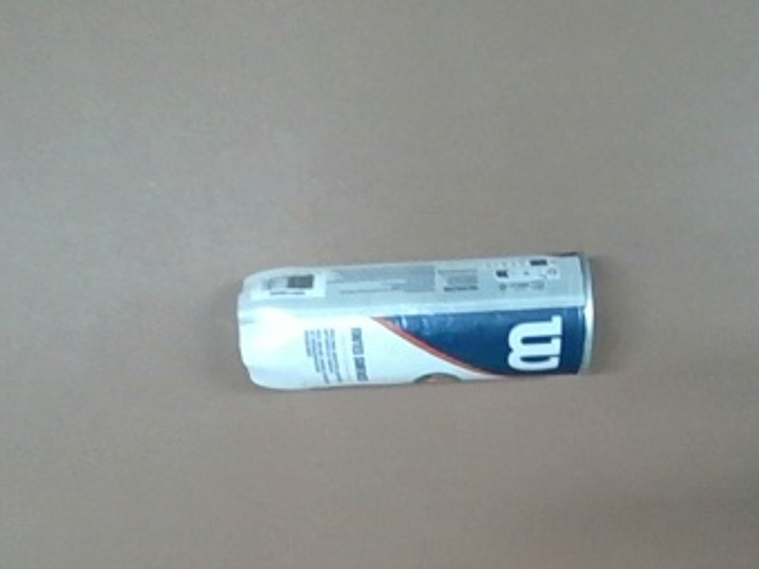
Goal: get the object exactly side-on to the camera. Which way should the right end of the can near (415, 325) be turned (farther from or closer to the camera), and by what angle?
turn it farther from the camera by 3°
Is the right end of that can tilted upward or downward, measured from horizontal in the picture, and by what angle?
up by 4°
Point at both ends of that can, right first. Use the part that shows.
(595, 314) and (237, 336)
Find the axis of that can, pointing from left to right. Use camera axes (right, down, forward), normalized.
[0.99, -0.07, -0.10]
